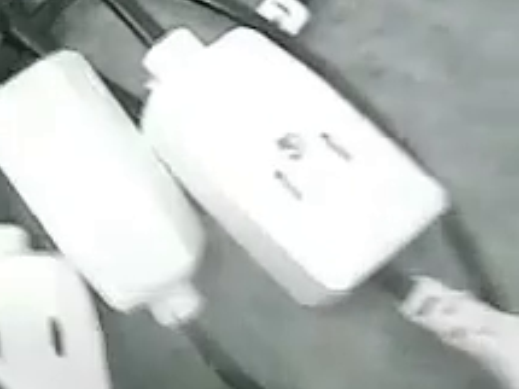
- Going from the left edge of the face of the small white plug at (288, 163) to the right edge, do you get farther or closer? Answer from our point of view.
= farther
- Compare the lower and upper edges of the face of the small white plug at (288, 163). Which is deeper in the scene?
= the upper edge
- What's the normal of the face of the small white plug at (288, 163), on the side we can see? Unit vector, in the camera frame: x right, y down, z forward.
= x=0.15, y=-0.33, z=-0.93
